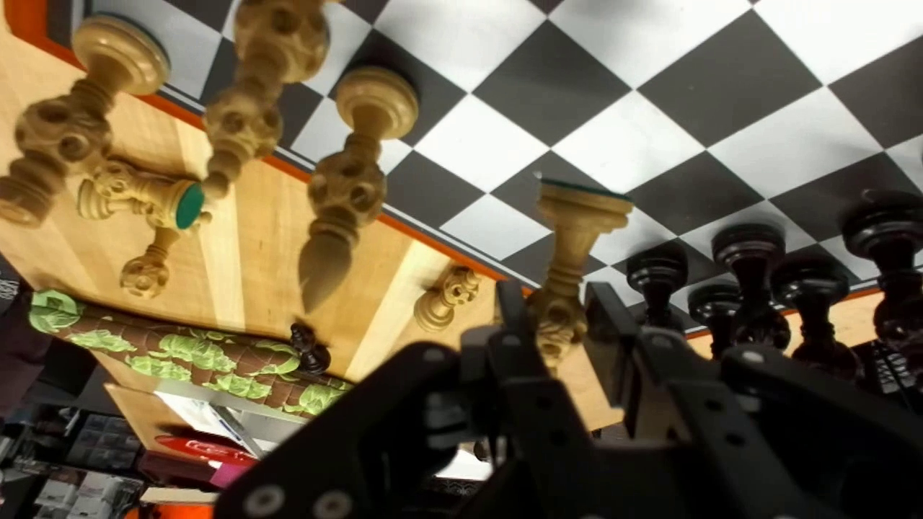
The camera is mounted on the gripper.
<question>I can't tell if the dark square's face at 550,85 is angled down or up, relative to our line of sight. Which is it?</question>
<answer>Down</answer>
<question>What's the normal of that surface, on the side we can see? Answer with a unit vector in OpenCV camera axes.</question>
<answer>[-0.16, 0.84, -0.51]</answer>
